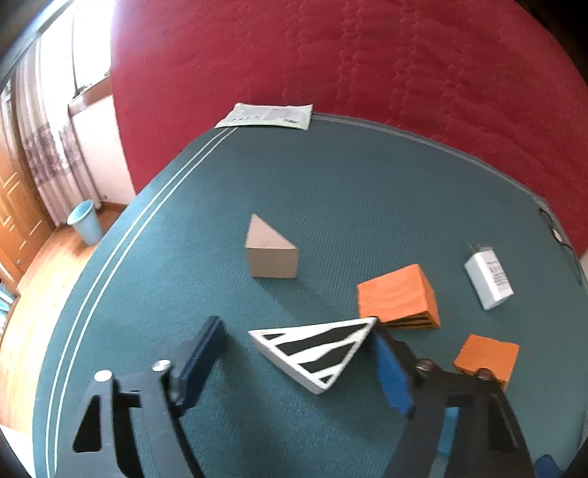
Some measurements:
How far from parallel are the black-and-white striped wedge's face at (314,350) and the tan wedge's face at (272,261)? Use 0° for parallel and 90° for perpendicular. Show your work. Normal (right, down, forward): [-0.12, -0.85, -0.50]
Other normal: [-0.06, 0.72, -0.69]
Result: 75 deg
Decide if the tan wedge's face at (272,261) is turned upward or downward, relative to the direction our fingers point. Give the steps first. Normal (right, down, forward): [-0.06, 0.72, -0.69]
Fingers: [0.00, -0.19, 0.98]
Result: Downward
